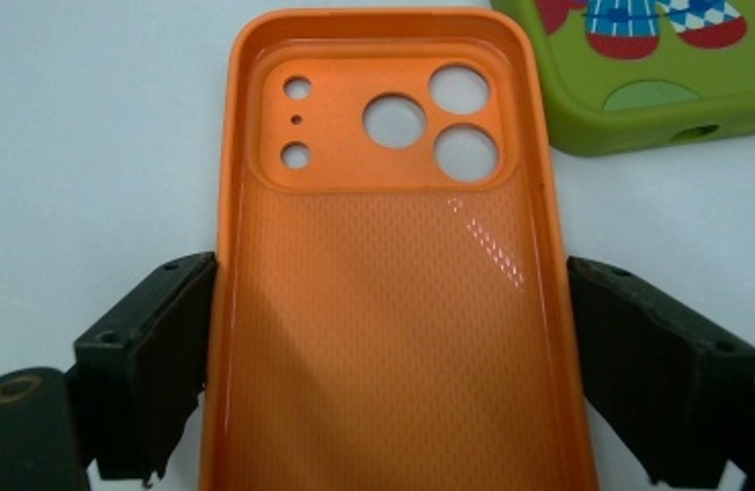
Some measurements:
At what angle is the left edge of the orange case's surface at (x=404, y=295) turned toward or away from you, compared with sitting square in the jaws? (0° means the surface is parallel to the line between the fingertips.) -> 0°
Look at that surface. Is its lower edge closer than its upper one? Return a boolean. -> true
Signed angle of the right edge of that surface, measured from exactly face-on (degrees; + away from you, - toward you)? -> 8
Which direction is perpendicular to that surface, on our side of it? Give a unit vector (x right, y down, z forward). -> x=0.07, y=-0.27, z=-0.96
